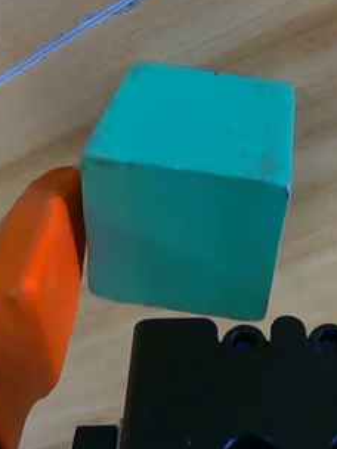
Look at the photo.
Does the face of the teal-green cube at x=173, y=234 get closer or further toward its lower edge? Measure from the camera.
Further
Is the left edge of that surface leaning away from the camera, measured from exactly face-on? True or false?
True
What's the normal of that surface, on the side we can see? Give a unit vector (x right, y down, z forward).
(-0.22, 0.64, -0.73)
